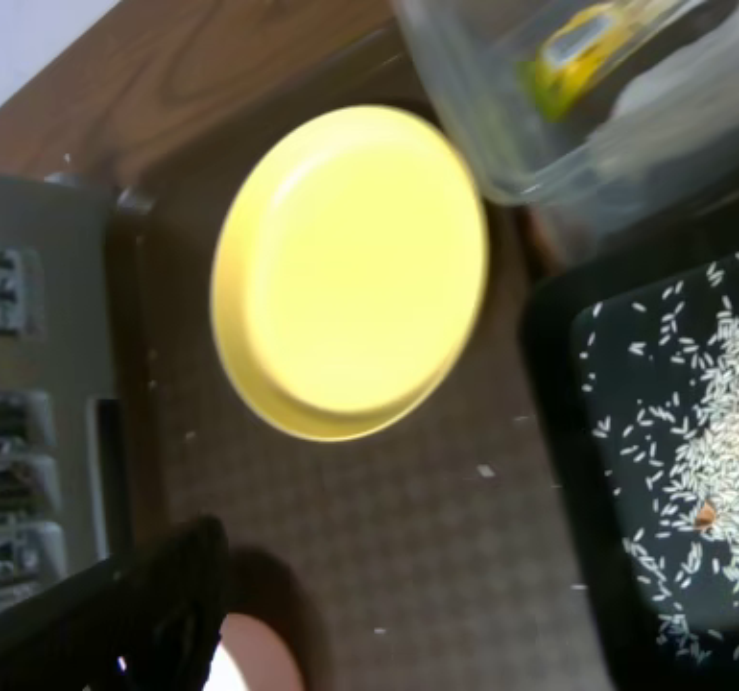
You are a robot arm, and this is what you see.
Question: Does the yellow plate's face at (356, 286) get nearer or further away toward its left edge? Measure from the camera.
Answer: Further away.

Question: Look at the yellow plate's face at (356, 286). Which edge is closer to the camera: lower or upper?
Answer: Lower.

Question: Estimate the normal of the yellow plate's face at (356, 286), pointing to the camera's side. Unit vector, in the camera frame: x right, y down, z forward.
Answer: (-0.60, -0.08, -0.80)

